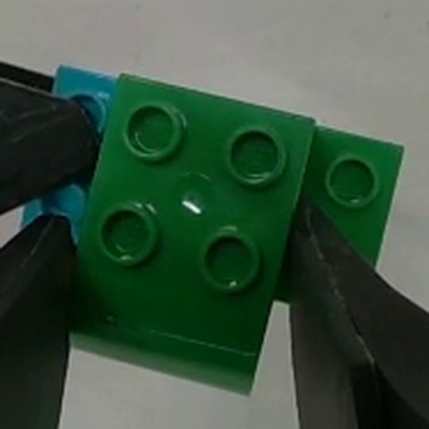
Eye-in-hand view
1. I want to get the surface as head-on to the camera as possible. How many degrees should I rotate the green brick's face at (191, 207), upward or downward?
turn it up by 1°
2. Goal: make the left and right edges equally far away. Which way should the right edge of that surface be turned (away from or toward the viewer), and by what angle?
turn it away from the viewer by 2°
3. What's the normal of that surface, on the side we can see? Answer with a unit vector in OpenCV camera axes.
[-0.02, 0.02, -1.00]
